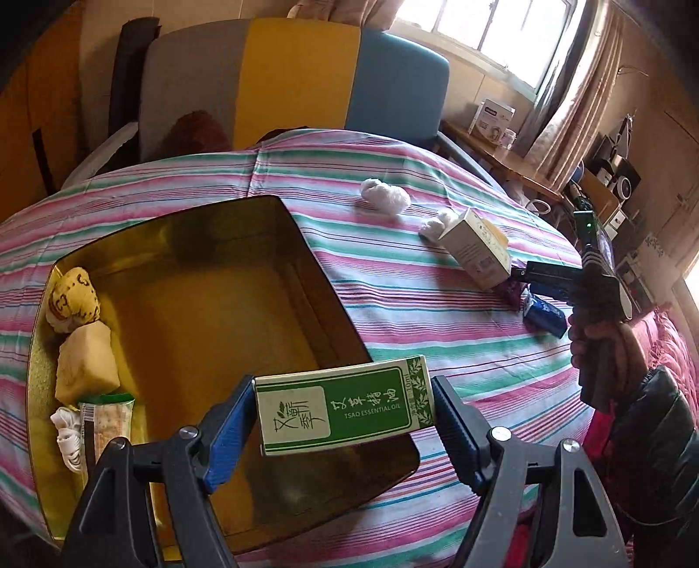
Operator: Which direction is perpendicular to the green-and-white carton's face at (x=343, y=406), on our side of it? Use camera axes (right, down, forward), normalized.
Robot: x=0.11, y=-0.45, z=-0.88
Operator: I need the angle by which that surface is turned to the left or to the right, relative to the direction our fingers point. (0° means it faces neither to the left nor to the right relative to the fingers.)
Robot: 5 deg right
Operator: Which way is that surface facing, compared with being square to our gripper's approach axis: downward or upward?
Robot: up
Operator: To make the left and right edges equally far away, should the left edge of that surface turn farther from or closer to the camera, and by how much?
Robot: turn it 5 deg farther from the camera
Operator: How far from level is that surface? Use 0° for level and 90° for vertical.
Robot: 15 deg
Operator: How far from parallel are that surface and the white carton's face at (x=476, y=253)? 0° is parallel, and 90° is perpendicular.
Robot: 73 deg
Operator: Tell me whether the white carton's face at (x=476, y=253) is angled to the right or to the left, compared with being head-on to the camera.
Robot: left
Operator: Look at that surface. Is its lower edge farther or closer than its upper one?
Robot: farther
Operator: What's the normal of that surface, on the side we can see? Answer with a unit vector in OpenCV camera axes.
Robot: x=-0.50, y=0.55, z=-0.67
